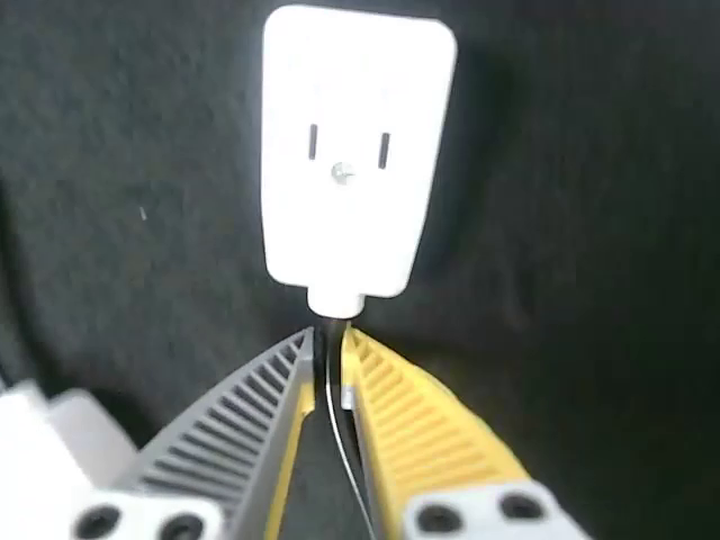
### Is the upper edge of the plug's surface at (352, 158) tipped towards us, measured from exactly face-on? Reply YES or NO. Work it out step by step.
Normal (right, down, forward): x=-0.06, y=0.40, z=-0.91
Result: YES

